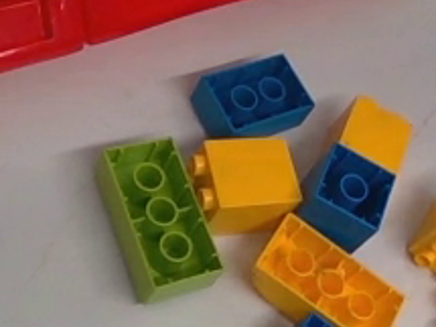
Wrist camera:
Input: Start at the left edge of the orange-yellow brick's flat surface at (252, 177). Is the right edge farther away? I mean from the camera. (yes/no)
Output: yes
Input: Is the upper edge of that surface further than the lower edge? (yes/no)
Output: yes
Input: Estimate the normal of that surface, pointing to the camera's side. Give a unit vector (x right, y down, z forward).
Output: x=0.30, y=-0.45, z=-0.84
